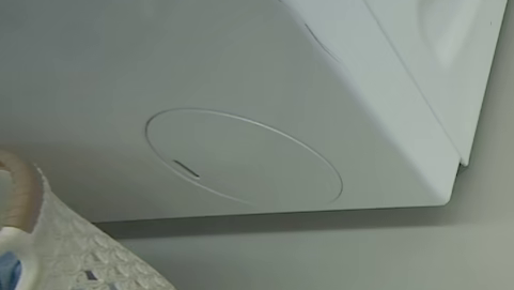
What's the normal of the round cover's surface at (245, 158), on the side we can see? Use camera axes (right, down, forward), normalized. (-0.33, 0.79, -0.52)
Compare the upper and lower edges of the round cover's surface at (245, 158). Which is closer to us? Upper.
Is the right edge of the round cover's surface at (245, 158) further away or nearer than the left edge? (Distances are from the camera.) Nearer.
